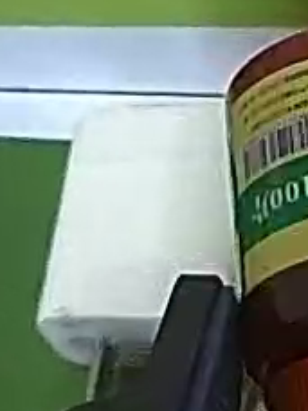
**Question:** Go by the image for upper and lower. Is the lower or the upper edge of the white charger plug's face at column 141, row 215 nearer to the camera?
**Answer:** lower

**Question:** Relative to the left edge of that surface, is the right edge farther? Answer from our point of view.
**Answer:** no

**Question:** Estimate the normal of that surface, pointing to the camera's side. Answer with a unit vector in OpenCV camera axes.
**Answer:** x=-0.29, y=-0.50, z=-0.81

